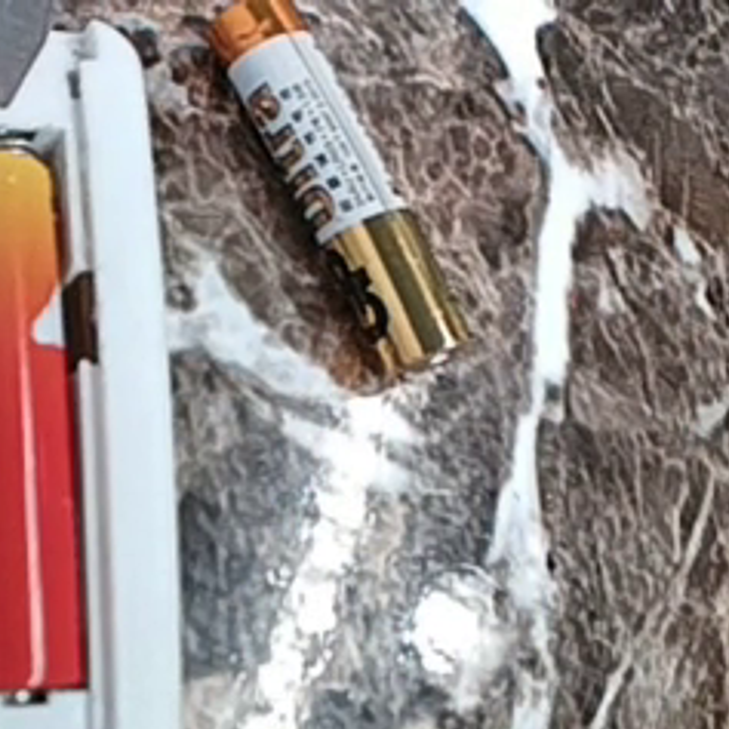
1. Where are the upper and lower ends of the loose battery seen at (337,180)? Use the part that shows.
(231,3) and (431,364)
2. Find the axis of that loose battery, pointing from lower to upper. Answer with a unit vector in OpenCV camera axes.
x=-0.42, y=-0.91, z=0.06
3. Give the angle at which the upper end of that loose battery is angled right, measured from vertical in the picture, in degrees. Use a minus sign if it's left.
-29
